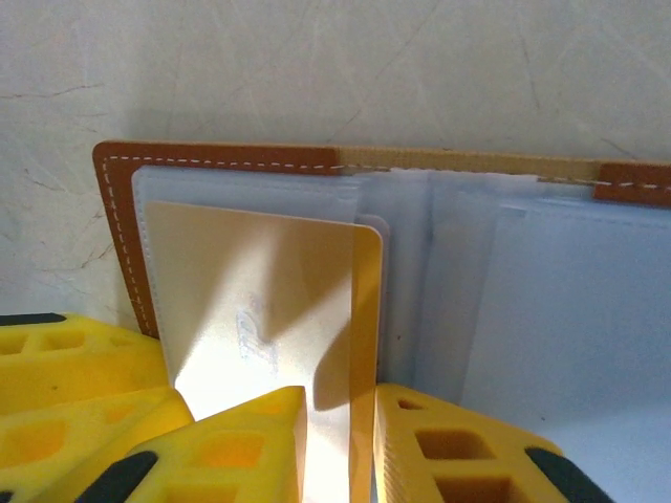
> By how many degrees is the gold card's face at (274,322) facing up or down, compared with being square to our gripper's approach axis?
Up by 3°.
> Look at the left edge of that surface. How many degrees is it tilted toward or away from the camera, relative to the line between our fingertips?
Away by 20°.
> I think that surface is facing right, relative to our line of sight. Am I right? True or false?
False.
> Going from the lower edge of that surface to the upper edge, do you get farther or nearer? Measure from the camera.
Nearer.
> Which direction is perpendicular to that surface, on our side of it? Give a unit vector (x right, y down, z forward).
[-0.34, 0.38, -0.86]
